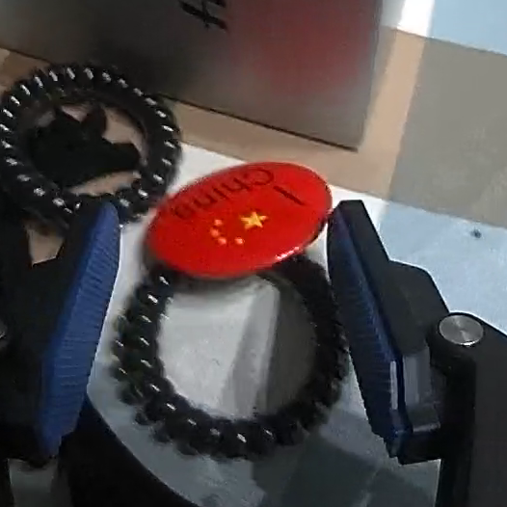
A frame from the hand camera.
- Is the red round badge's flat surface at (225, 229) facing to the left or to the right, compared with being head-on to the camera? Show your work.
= Normal (right, down, forward): x=-0.31, y=-0.52, z=-0.80
Result: left
